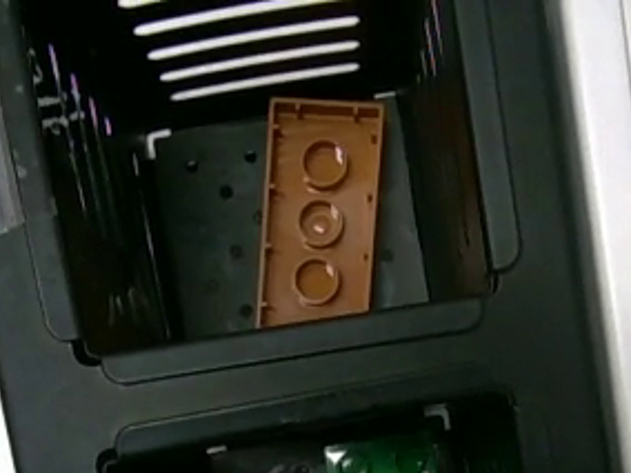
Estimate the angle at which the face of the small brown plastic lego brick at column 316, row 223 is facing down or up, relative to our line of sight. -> up by 12 degrees
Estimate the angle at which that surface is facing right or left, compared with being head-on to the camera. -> left by 2 degrees
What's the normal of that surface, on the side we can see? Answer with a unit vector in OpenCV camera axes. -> [-0.03, -0.20, -0.98]
